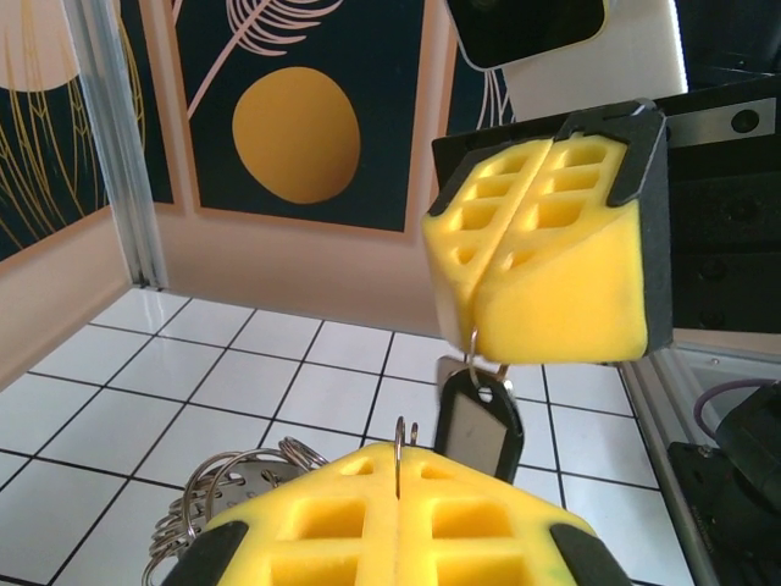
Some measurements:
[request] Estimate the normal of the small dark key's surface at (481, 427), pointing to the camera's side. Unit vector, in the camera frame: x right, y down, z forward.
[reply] x=-0.79, y=0.13, z=-0.60
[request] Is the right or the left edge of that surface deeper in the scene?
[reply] Left.
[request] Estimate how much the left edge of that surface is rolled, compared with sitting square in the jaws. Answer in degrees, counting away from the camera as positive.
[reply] 52
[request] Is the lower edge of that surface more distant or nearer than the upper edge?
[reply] More distant.
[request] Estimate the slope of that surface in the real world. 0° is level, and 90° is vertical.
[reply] 82 deg.
